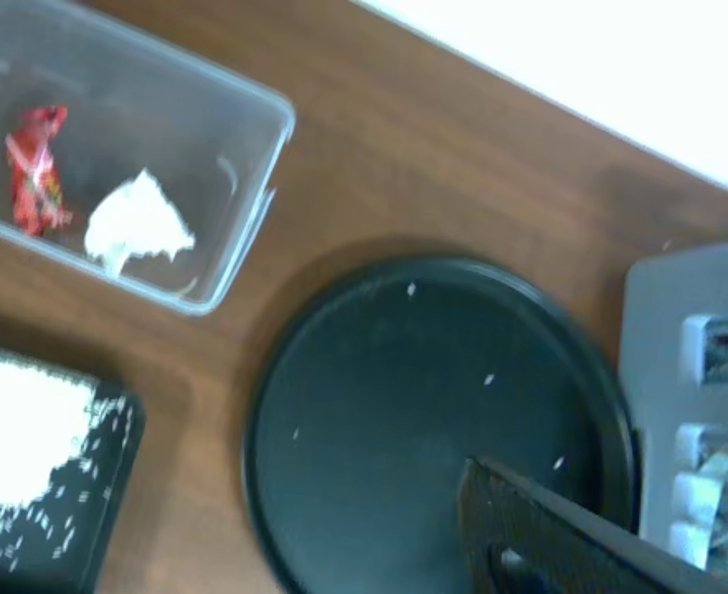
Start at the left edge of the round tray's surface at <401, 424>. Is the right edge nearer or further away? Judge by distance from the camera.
further away
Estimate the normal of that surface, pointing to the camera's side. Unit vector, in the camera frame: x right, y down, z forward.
x=0.39, y=-0.17, z=-0.90
